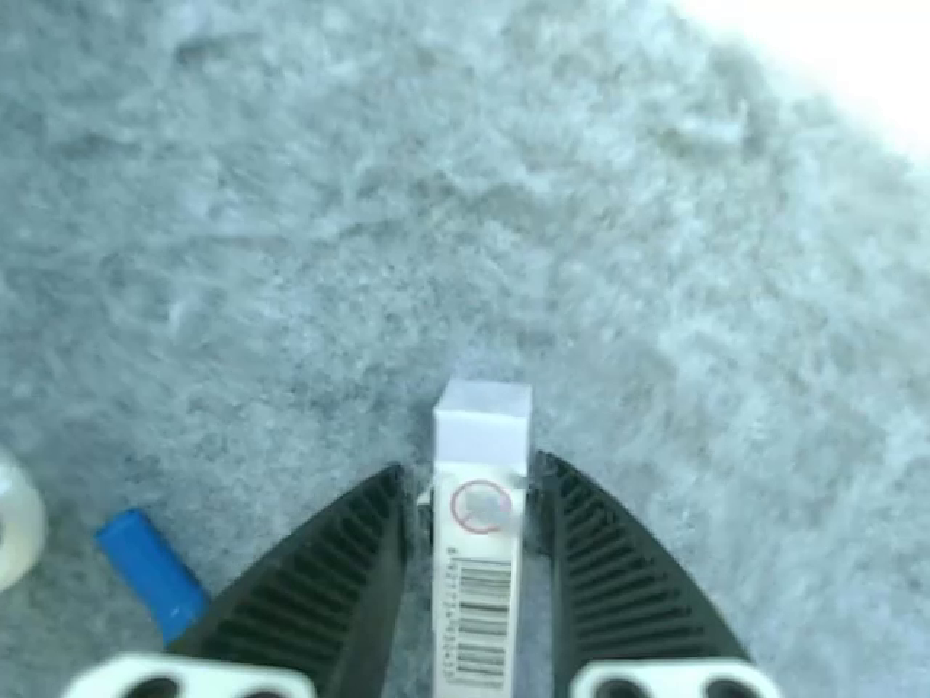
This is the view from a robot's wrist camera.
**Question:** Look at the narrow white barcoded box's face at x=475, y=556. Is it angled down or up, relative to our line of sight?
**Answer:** down

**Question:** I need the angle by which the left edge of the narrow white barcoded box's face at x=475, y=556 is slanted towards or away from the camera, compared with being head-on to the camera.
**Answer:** 7° away from the camera

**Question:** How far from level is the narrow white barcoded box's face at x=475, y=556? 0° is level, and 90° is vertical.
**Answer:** 5°

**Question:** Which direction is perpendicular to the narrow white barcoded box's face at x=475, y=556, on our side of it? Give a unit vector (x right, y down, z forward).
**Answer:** x=-0.12, y=0.35, z=-0.93

